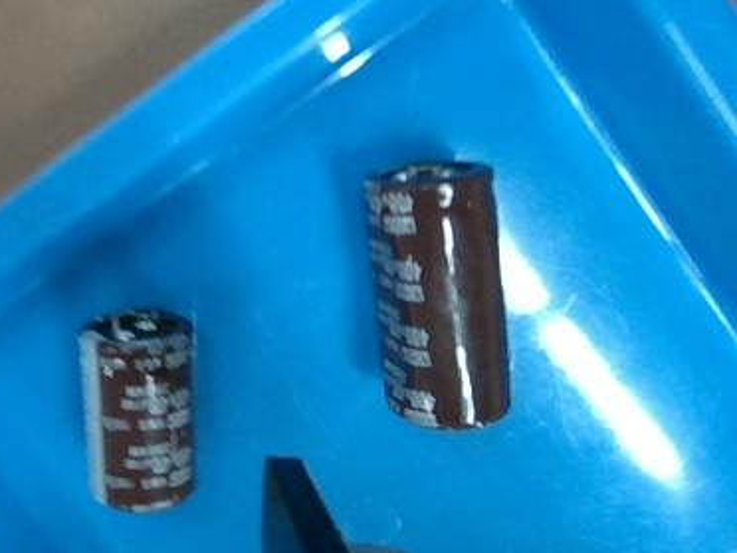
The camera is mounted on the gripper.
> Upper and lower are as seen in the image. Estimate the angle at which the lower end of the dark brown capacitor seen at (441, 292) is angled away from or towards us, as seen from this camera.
20 degrees away from us
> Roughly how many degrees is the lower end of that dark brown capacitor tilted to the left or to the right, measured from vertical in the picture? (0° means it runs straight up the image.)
4 degrees to the right
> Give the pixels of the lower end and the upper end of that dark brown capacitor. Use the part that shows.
(449, 427) and (433, 162)
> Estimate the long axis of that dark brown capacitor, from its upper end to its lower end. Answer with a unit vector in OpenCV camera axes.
[0.07, 0.95, 0.32]
